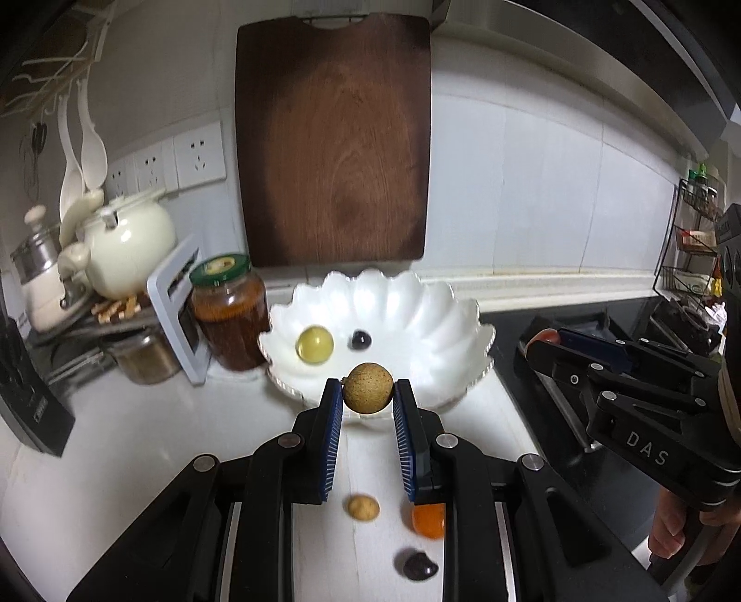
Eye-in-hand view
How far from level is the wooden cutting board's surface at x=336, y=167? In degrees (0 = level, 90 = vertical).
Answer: 88°
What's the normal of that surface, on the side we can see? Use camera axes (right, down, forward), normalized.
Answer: (0.10, 0.50, -0.86)
